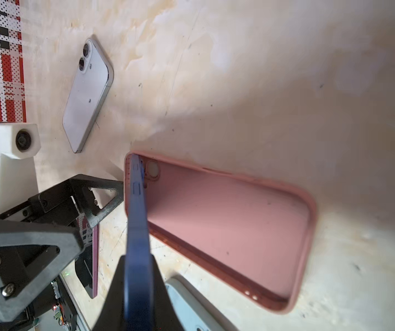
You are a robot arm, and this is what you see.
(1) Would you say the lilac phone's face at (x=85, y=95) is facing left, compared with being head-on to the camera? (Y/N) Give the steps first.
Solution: Normal (right, down, forward): (-0.49, 0.14, -0.86)
Result: Y
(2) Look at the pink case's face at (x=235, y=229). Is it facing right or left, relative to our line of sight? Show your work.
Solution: Normal (right, down, forward): (-0.49, 0.13, -0.86)
Result: Left.
